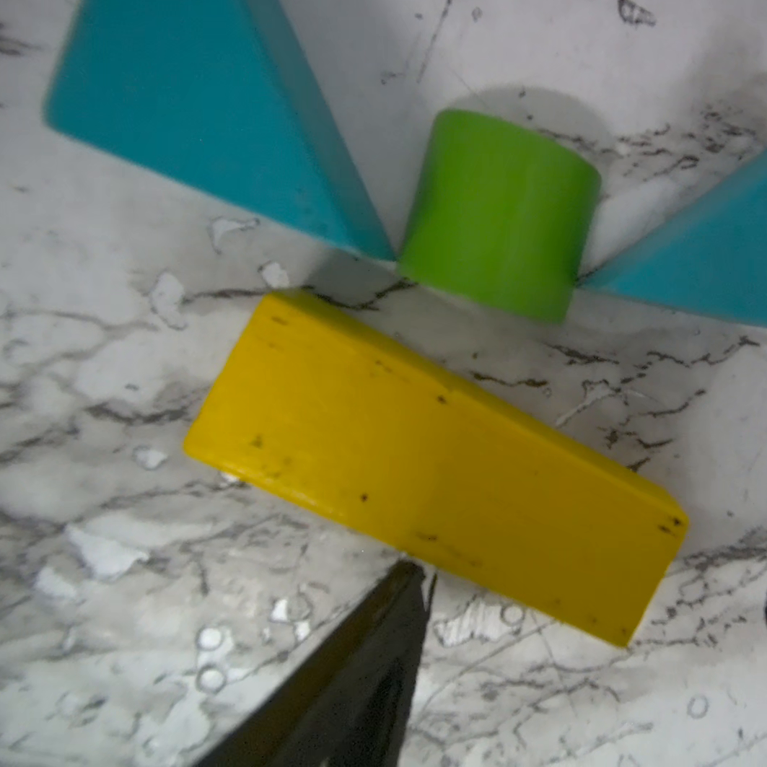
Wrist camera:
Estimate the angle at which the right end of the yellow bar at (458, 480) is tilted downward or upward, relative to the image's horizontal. 28° downward
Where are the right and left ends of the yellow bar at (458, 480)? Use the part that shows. (667, 589) and (221, 355)
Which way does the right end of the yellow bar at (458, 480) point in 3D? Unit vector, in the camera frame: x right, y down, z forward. [0.86, 0.50, -0.09]
